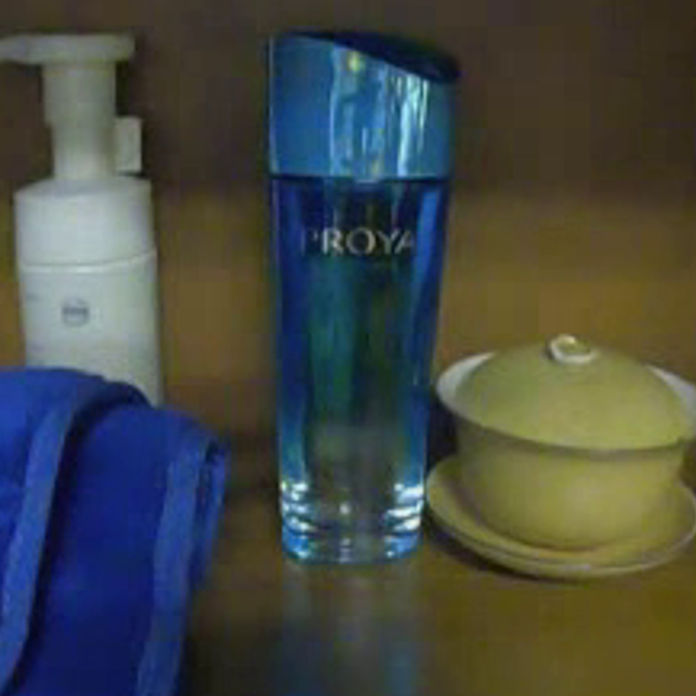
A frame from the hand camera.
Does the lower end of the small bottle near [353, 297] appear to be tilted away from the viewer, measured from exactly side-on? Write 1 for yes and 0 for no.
1
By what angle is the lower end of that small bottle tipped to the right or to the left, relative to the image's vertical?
0 deg
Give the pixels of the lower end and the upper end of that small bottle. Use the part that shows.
[353, 563] and [357, 33]
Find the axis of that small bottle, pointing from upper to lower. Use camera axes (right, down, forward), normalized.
(0.00, 0.94, 0.33)
